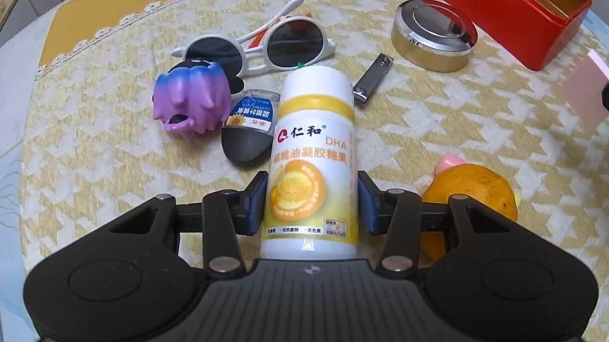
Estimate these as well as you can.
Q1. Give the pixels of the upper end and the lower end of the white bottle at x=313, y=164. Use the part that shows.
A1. x=317, y=66 and x=309, y=261

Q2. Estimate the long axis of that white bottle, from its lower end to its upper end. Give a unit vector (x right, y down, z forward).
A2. (0.06, -0.87, 0.49)

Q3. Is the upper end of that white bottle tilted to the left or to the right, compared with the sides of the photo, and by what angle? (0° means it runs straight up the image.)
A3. Right by 3 deg.

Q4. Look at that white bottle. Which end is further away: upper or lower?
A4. Upper.

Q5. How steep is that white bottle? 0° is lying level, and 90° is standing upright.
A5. 4 deg.

